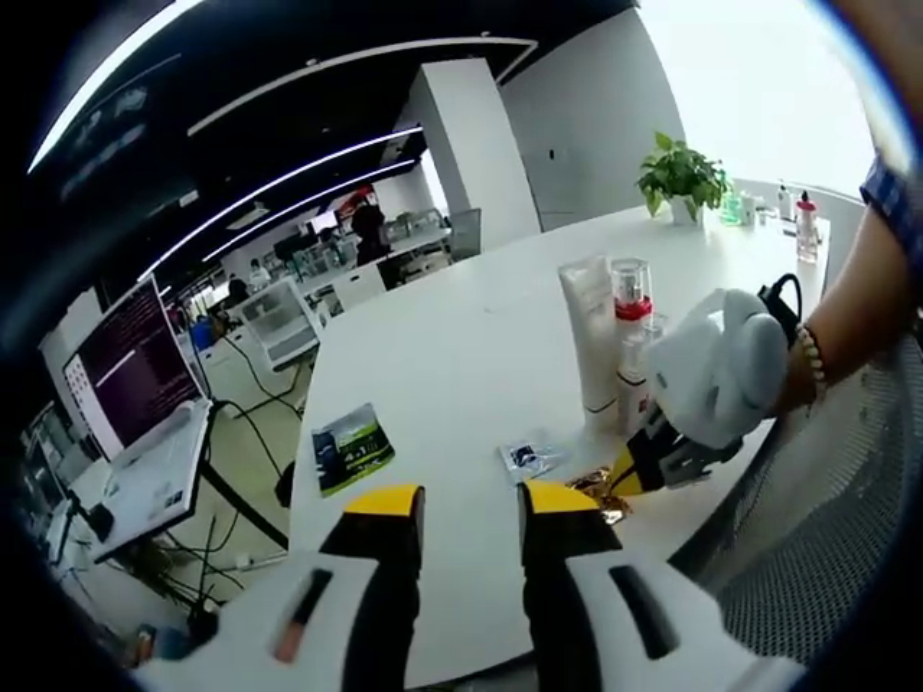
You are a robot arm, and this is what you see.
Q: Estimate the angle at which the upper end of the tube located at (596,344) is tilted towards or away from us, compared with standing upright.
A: Away by 4 degrees.
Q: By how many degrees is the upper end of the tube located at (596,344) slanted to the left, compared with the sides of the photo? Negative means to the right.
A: 6
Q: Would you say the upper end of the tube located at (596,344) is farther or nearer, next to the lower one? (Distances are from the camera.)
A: Nearer.
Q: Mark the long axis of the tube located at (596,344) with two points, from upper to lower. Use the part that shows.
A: (583,258) and (602,430)
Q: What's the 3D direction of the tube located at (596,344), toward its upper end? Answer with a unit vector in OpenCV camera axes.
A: x=-0.30, y=-0.87, z=-0.39
